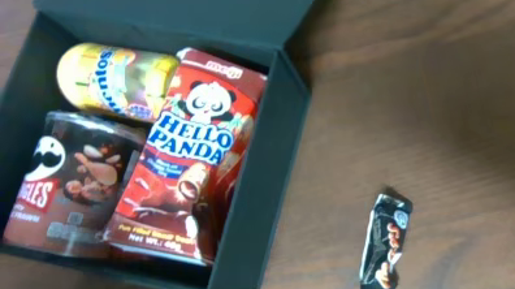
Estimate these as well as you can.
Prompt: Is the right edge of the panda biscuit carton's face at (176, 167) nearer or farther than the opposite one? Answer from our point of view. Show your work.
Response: Normal (right, down, forward): [-0.22, -0.38, -0.90]
Result: Nearer.

